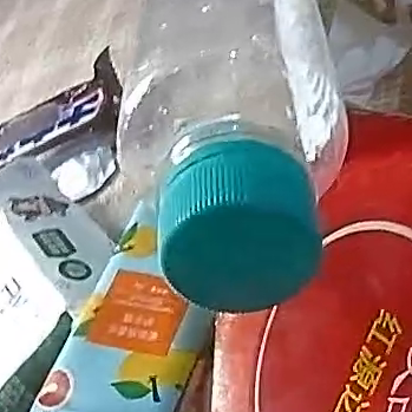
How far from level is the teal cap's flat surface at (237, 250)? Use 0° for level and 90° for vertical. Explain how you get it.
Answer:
Normal (right, down, forward): (0.02, 0.58, -0.81)
Up: (-0.49, -0.52, -0.69)
Result: 76°
